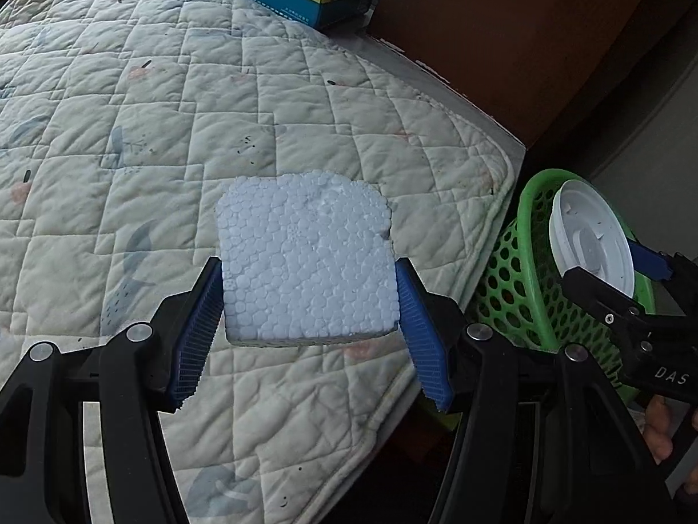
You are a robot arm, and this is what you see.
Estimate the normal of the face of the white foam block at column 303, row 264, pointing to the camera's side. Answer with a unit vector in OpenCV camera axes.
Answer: x=0.16, y=-0.31, z=-0.94
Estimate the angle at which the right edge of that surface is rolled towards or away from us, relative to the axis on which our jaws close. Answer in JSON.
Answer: {"direction": "away", "degrees": 2}
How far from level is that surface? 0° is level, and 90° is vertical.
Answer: 11 degrees
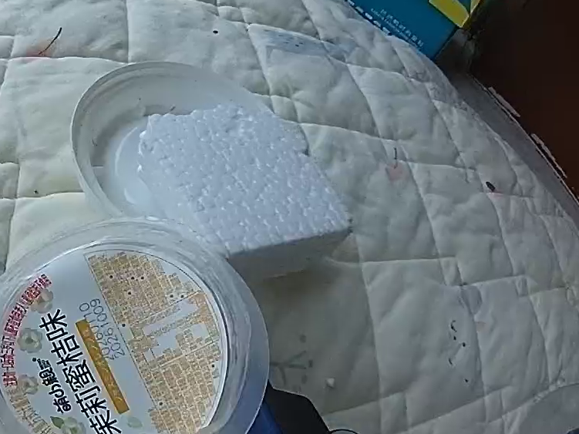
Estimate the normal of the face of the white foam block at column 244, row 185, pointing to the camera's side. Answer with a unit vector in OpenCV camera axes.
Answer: x=0.41, y=-0.64, z=-0.65
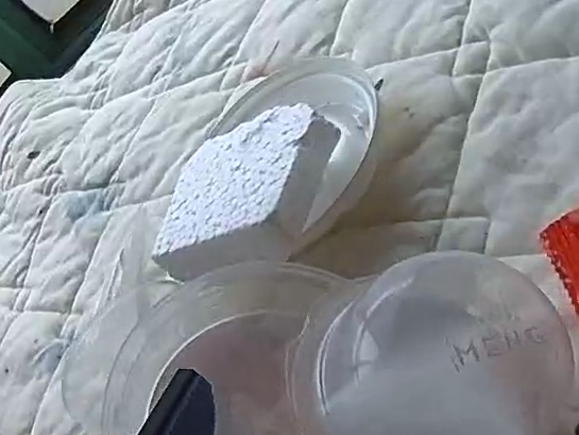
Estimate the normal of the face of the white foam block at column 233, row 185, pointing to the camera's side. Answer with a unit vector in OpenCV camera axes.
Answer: x=-0.56, y=-0.62, z=-0.54
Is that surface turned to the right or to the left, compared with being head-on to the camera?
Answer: left
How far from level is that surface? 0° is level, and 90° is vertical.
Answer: 10 degrees
